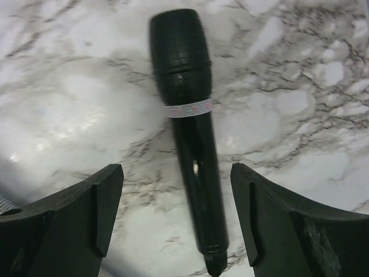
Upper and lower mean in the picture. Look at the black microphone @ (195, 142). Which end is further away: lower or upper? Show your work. Ends: upper (171, 10); lower (219, 276)
Axis, lower to upper (right, down, forward): (-0.18, -0.94, -0.28)
Result: Lower
